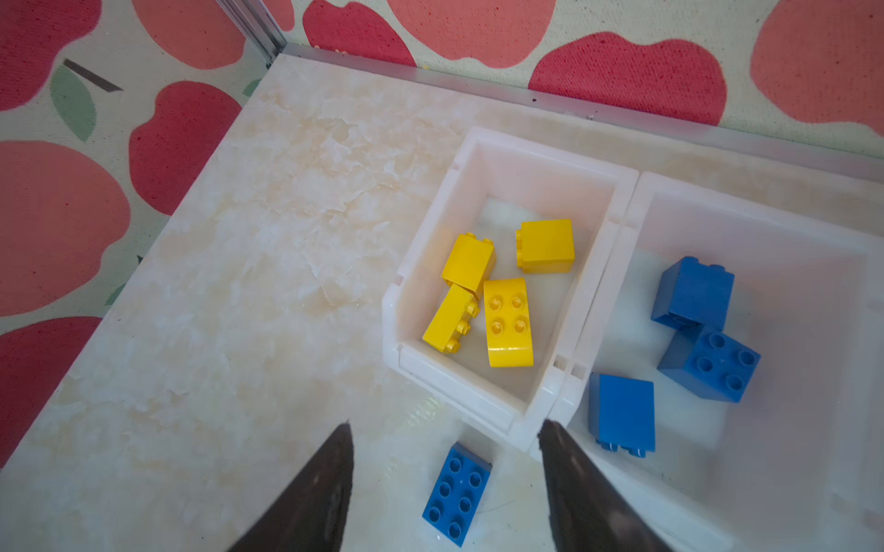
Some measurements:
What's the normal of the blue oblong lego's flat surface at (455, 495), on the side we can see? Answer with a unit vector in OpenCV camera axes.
[-0.25, -0.29, -0.92]
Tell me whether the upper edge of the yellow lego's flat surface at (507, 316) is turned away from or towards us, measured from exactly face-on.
away from us
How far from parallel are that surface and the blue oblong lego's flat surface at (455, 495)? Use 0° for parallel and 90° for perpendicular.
2 degrees
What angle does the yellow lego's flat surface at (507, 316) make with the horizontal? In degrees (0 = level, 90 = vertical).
3 degrees
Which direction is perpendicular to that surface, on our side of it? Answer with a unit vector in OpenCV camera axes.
[-0.24, -0.33, -0.91]
